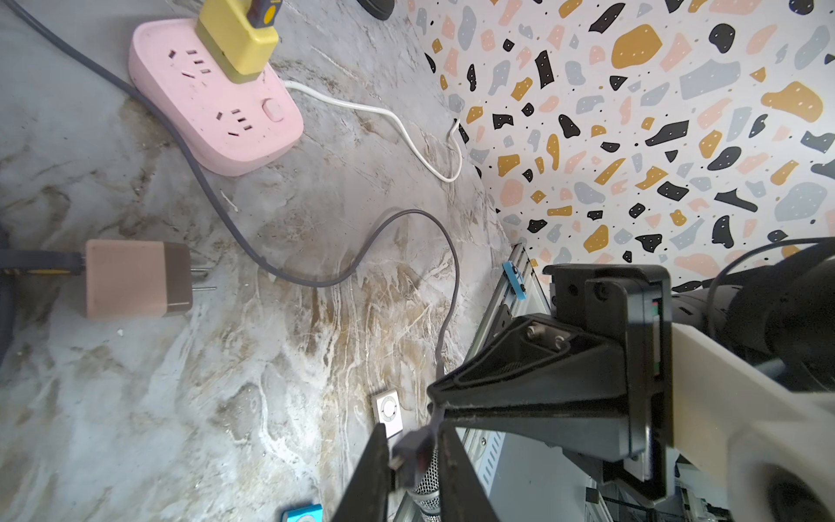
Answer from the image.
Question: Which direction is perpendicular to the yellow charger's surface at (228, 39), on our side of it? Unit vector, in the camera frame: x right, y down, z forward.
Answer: x=-0.40, y=0.57, z=-0.72

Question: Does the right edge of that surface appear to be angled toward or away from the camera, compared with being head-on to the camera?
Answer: toward the camera

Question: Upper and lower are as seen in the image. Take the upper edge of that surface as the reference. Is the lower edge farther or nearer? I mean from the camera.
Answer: farther

